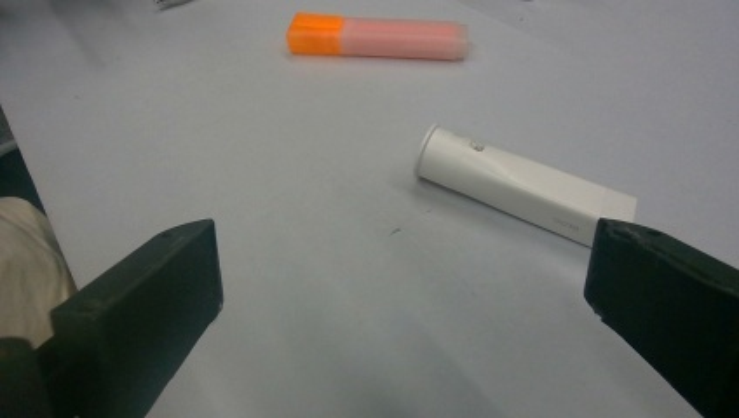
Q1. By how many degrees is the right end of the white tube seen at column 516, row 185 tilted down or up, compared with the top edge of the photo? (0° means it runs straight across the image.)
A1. down by 22 degrees

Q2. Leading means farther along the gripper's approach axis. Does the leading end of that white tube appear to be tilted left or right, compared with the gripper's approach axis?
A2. left

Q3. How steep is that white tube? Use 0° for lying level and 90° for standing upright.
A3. 3 degrees

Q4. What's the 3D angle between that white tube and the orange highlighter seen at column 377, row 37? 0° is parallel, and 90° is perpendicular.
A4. 21 degrees

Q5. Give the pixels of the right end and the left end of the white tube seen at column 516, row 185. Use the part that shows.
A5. column 628, row 229 and column 421, row 148

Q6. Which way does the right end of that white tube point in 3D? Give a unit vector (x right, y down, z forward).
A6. (0.88, 0.40, -0.25)

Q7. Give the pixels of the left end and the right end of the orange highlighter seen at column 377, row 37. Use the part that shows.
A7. column 286, row 34 and column 467, row 41

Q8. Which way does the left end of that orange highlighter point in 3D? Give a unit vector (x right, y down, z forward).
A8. (-0.99, -0.09, 0.10)

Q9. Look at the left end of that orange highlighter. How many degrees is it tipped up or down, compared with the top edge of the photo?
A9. up by 2 degrees

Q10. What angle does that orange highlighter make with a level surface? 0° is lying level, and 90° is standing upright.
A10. 0 degrees

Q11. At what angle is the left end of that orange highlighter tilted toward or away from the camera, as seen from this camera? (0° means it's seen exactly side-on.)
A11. away from the camera by 7 degrees

